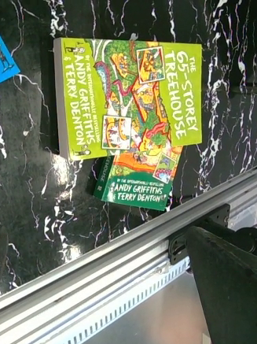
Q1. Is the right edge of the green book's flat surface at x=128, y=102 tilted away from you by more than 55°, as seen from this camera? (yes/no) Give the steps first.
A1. Normal (right, down, forward): [0.52, 0.17, -0.84]
Result: No.

